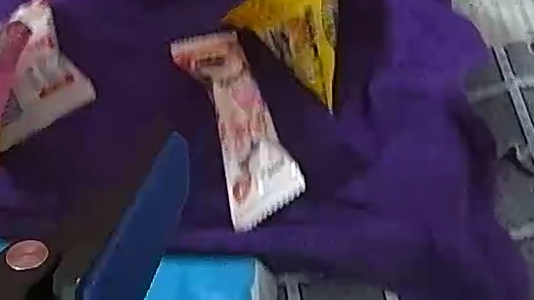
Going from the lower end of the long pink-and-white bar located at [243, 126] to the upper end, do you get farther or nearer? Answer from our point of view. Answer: farther
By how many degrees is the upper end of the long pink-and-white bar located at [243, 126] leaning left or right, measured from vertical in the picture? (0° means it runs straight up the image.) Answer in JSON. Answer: {"direction": "left", "degrees": 18}
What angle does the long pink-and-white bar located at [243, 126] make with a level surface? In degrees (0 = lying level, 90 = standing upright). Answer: 9°
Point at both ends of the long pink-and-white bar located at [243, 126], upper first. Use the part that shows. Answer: [213, 30] and [276, 220]
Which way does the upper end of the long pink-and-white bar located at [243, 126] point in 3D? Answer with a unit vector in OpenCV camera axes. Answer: [-0.26, -0.75, 0.61]
